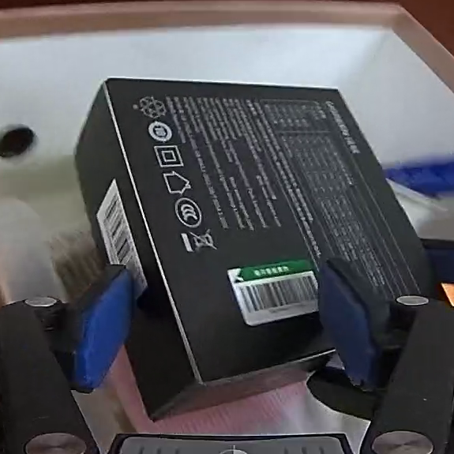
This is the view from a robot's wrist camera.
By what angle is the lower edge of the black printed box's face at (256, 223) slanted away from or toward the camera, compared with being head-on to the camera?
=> 31° toward
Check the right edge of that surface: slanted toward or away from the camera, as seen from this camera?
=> away
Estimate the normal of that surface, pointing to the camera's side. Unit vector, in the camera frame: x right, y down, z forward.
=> [0.39, -0.46, -0.80]
